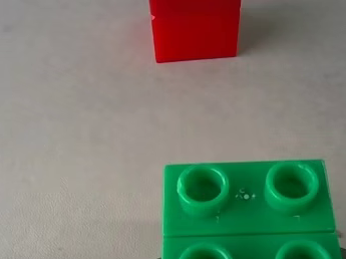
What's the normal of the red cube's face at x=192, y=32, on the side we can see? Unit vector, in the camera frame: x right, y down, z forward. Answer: (0.06, 0.31, -0.95)
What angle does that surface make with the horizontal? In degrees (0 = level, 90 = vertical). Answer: 61°.
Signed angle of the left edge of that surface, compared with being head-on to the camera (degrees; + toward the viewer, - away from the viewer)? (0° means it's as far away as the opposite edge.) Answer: 6
